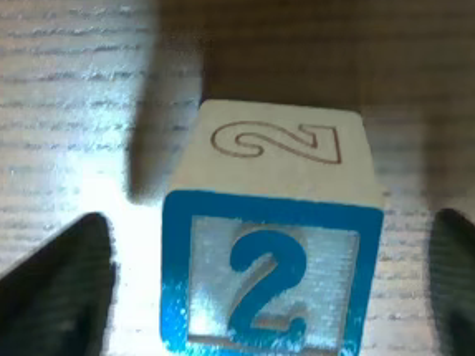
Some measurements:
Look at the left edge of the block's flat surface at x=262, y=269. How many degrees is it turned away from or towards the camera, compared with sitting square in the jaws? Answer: away from the camera by 3°
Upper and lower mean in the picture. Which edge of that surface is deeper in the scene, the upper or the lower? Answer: the lower edge
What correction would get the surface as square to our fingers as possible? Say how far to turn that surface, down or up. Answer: turn it down by 7°
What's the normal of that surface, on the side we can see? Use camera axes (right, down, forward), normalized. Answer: (-0.10, 0.50, -0.86)
